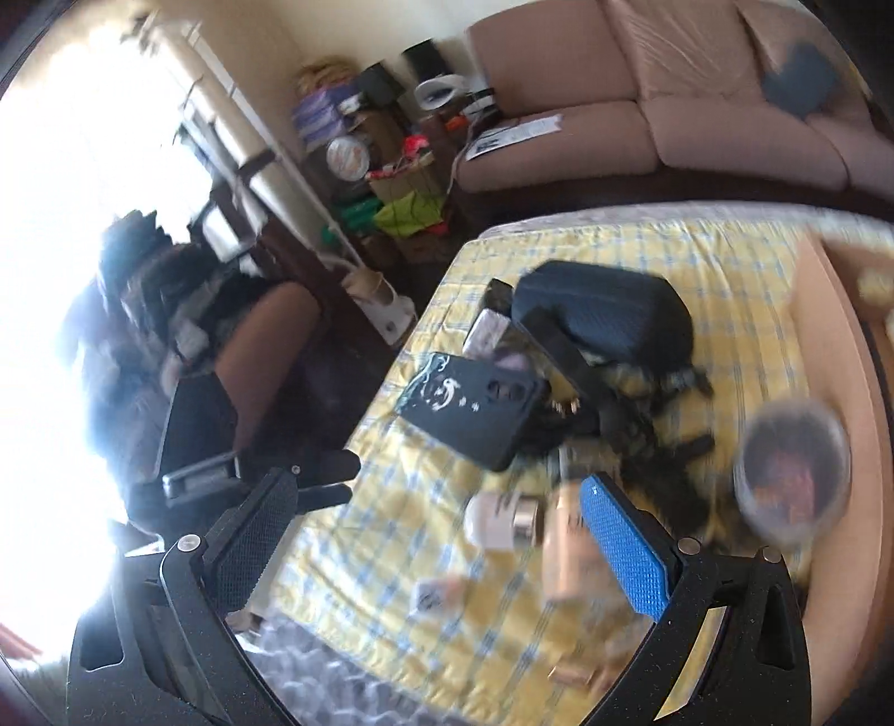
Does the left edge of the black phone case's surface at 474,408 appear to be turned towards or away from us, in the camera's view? away from us
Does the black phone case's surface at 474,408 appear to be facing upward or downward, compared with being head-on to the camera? upward
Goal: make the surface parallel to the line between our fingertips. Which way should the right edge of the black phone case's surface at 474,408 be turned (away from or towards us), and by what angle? turn it 42° away from us
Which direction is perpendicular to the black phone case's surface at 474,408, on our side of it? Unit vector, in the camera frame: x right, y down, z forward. x=-0.65, y=-0.54, z=-0.54
